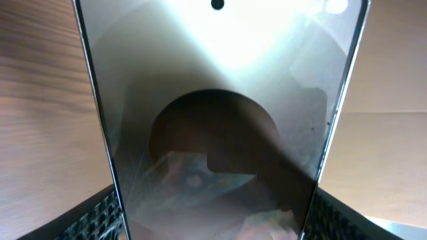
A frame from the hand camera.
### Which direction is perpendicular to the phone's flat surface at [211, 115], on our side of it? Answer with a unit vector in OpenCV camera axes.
[-0.03, 0.38, -0.92]

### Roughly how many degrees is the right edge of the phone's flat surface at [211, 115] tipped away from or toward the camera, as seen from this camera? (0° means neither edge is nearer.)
2° toward the camera

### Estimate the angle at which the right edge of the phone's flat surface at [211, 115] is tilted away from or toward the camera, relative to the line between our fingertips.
1° toward the camera

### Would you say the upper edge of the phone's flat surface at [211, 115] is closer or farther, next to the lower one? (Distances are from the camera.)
closer

